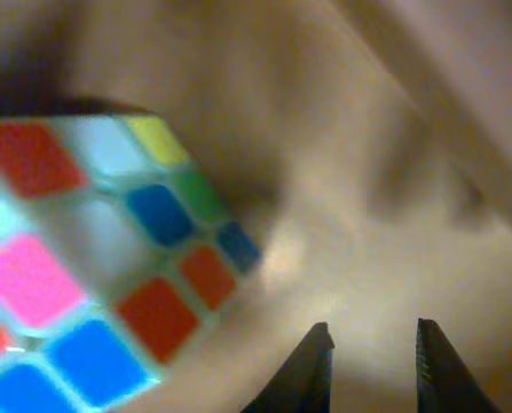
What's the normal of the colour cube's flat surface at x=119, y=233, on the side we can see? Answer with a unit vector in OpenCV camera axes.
x=0.76, y=-0.49, z=-0.43
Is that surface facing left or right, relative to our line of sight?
Right.
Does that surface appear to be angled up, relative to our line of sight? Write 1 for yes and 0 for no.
1
